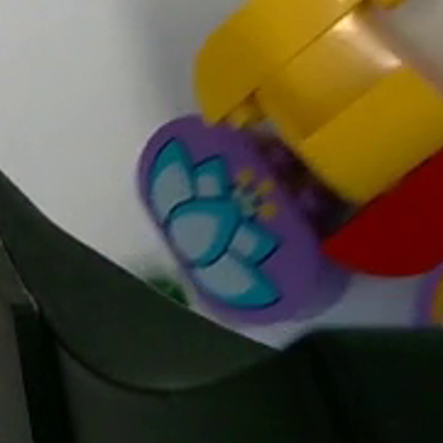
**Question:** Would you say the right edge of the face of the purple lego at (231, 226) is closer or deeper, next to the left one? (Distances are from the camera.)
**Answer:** closer

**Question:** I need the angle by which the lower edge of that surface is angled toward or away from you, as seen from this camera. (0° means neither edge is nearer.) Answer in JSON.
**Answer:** {"direction": "none", "degrees": 0}

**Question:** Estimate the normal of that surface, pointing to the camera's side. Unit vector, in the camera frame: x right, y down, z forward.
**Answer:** x=-0.38, y=0.00, z=-0.93

